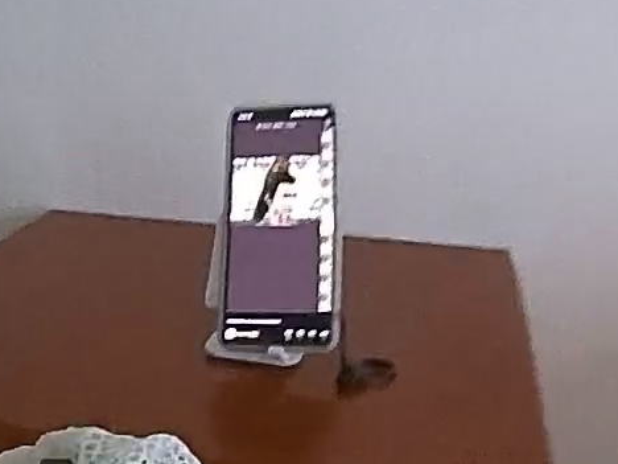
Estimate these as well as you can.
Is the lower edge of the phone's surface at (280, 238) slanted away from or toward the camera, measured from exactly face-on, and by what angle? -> Toward by 13°
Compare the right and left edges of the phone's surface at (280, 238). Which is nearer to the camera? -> Right
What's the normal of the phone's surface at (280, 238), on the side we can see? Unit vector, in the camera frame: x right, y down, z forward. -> x=-0.16, y=-0.23, z=-0.96
